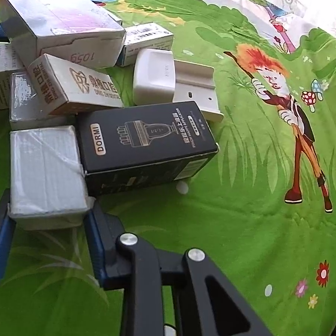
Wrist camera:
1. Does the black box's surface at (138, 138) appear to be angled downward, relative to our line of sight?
no
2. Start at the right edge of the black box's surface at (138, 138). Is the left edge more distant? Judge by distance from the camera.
no
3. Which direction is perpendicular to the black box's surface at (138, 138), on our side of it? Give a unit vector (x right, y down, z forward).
x=0.35, y=-0.41, z=-0.84
